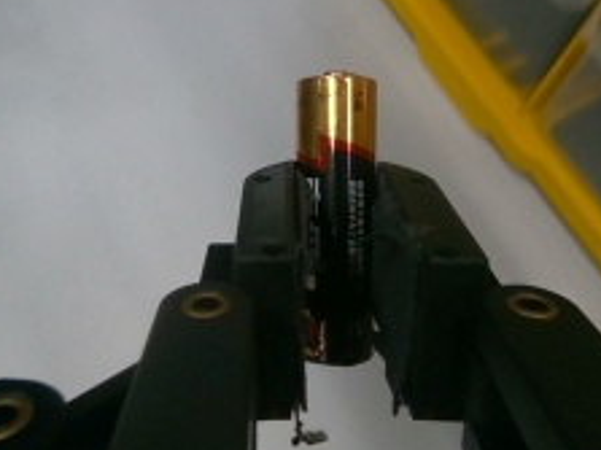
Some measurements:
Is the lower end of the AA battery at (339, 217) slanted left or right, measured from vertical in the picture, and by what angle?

1 deg left

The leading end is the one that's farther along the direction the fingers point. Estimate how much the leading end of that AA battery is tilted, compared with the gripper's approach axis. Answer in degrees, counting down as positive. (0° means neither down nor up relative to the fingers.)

-71

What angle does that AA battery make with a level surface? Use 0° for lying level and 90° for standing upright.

23 deg

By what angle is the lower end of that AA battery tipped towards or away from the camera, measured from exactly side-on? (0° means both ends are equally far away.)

2 deg away from the camera

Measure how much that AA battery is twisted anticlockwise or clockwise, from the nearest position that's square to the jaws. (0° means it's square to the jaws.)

0 deg

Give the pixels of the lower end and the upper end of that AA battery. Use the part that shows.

(338, 364) and (340, 74)

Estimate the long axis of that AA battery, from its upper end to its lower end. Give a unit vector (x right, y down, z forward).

[-0.01, 1.00, 0.05]

